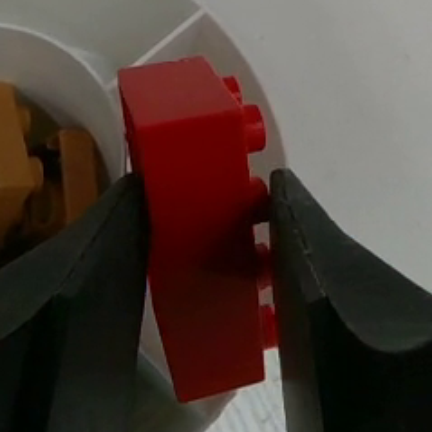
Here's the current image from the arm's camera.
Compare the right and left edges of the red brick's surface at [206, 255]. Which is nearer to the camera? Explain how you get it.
Normal (right, down, forward): [0.16, 0.53, -0.83]
Result: The left edge
